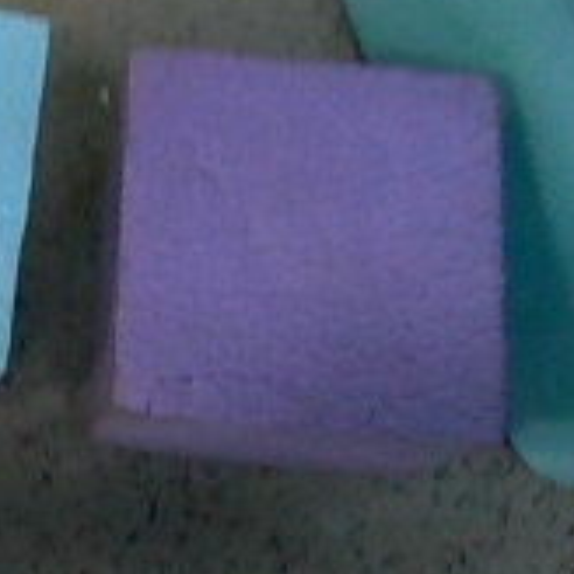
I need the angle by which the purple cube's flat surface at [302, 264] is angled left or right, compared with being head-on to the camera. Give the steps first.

Normal (right, down, forward): (0.21, -0.20, -0.96)
Result: Right by 13 degrees.

